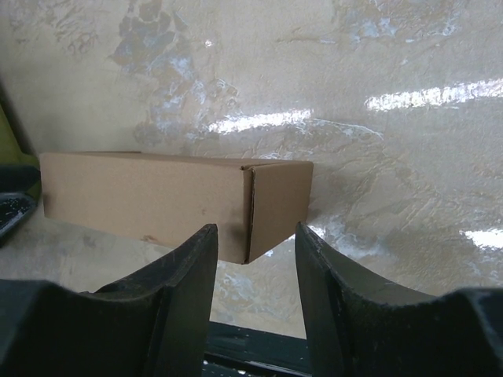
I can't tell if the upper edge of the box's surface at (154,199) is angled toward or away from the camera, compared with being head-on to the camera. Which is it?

toward the camera

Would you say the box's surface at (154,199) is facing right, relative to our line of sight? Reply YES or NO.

NO

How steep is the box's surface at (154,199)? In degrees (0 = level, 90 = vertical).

2 degrees

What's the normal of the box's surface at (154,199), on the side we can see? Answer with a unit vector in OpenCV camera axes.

[-0.47, 0.13, -0.87]

